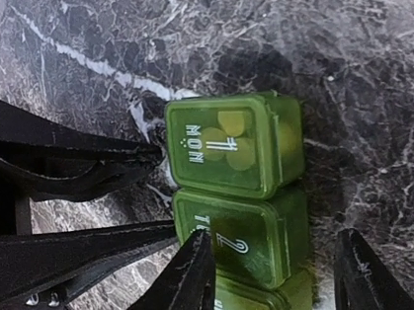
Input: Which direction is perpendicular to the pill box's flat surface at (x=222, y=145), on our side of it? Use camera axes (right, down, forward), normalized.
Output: (-0.66, 0.20, -0.72)
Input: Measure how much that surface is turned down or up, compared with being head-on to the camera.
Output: down by 13°
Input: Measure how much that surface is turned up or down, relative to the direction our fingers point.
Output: up by 25°
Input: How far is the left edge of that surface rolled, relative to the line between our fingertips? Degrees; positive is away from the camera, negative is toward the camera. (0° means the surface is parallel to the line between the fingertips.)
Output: 30
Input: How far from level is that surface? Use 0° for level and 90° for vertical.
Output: 4°
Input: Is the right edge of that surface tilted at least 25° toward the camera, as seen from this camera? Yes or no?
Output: yes
